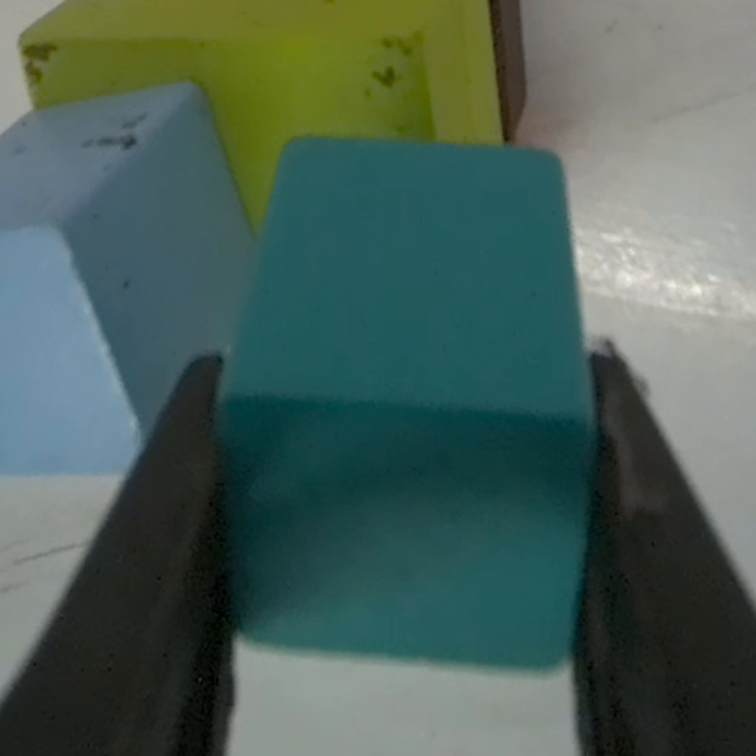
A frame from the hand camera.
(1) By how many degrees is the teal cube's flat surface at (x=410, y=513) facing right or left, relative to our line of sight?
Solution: left by 4°
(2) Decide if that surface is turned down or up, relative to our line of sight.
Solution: down
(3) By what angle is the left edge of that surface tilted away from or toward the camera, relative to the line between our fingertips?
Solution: away by 4°
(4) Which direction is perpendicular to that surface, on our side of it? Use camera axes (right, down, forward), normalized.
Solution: x=-0.07, y=0.64, z=-0.77
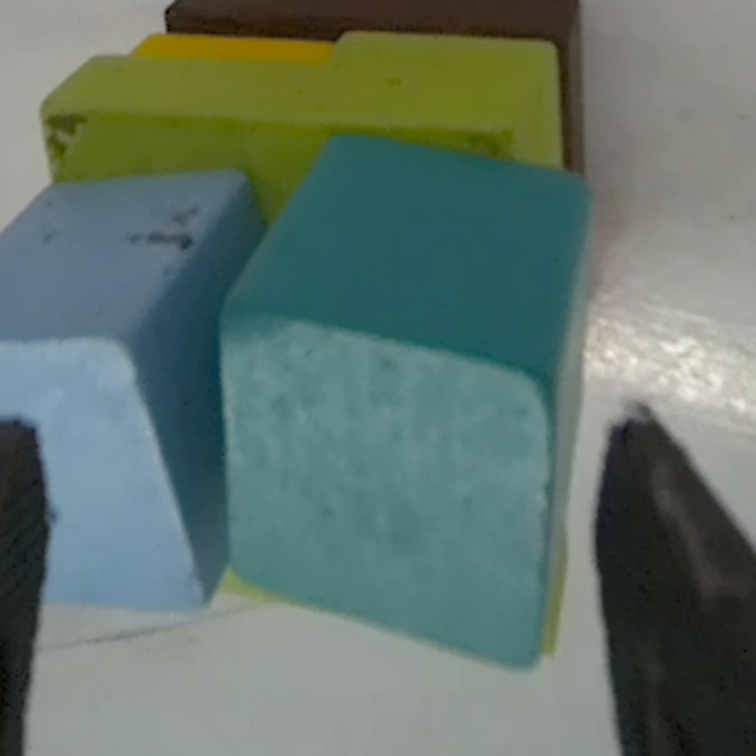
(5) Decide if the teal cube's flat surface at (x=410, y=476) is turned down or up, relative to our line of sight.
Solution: down
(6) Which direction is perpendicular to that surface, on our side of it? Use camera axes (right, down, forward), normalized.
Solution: x=-0.29, y=0.56, z=-0.77
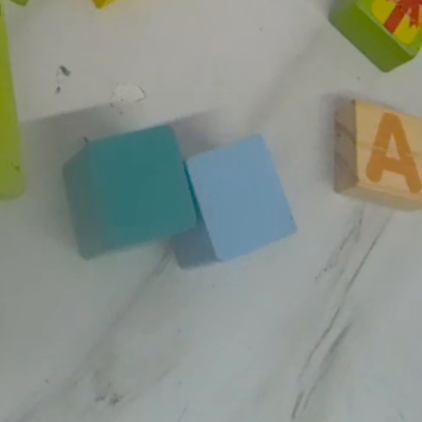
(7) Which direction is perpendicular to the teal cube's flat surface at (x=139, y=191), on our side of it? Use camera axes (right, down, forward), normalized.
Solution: x=0.38, y=-0.16, z=-0.91
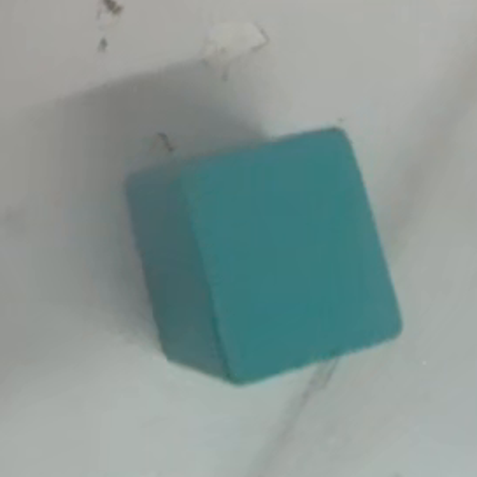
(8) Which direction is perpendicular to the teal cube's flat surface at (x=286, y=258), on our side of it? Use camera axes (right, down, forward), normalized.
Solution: x=0.34, y=-0.01, z=-0.94
